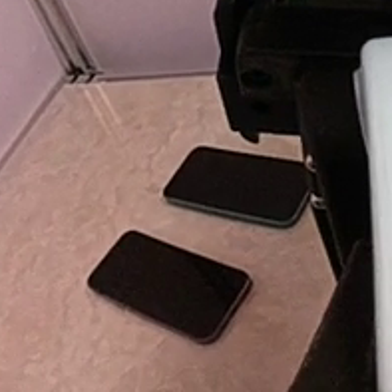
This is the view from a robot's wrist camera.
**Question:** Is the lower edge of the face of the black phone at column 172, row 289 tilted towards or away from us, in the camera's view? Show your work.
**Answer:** Normal (right, down, forward): [-0.40, -0.66, -0.64]
Result: towards

